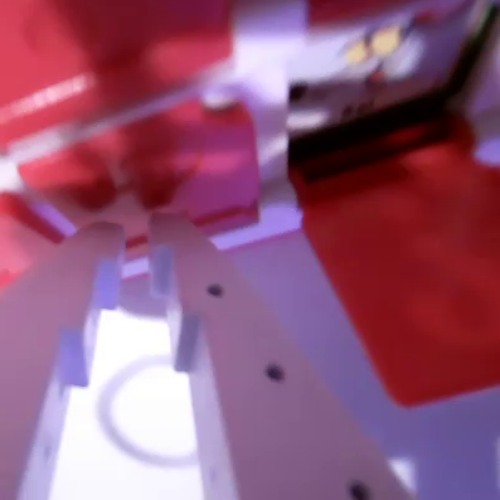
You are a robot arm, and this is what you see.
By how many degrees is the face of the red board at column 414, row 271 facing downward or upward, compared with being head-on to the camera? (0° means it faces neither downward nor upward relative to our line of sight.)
upward by 23°
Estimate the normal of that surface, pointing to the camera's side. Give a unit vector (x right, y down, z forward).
[-0.06, -0.41, -0.91]
